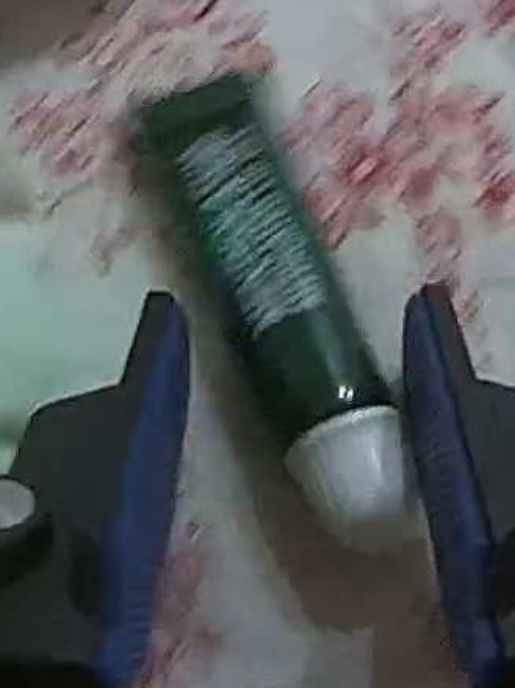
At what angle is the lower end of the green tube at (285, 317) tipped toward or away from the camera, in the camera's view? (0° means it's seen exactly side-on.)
30° toward

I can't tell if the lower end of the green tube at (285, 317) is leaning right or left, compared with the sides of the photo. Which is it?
right

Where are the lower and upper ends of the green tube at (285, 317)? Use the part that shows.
(388, 549) and (187, 82)

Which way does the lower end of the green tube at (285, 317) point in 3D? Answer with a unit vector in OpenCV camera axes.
x=0.33, y=0.83, z=-0.45

